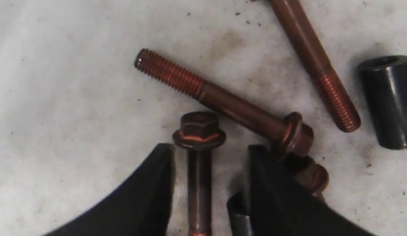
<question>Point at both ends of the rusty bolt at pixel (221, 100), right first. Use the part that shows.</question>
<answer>(310, 147) and (136, 56)</answer>
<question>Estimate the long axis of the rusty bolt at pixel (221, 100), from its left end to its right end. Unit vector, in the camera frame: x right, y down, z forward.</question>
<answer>(0.88, 0.46, 0.10)</answer>
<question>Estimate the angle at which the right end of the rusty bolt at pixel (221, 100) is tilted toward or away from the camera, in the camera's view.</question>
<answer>8° away</answer>
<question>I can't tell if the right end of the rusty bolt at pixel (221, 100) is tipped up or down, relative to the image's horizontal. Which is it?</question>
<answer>Down</answer>
